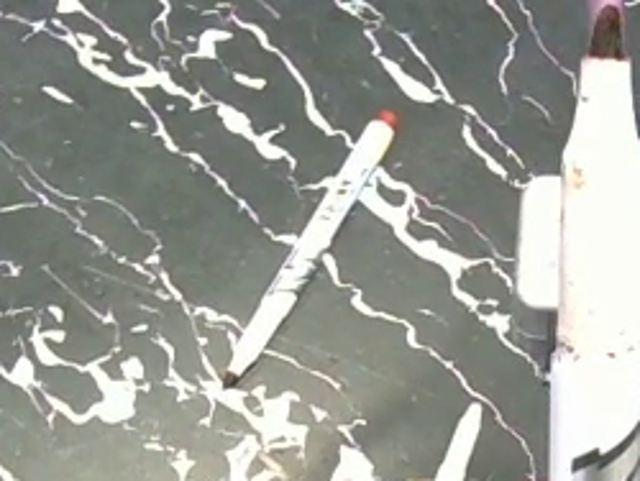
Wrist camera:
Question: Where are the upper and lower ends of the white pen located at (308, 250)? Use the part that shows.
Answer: (393, 113) and (225, 386)

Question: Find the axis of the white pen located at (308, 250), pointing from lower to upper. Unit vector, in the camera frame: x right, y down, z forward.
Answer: (0.46, -0.74, 0.49)

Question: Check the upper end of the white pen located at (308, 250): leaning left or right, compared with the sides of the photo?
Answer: right

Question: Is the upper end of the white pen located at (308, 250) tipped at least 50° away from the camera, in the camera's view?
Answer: no

